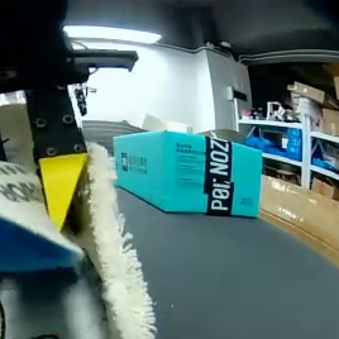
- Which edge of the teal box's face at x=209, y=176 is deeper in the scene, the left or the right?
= Right.
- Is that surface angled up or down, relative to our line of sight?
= Down.
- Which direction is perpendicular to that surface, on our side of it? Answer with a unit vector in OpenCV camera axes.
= x=0.42, y=0.10, z=-0.90
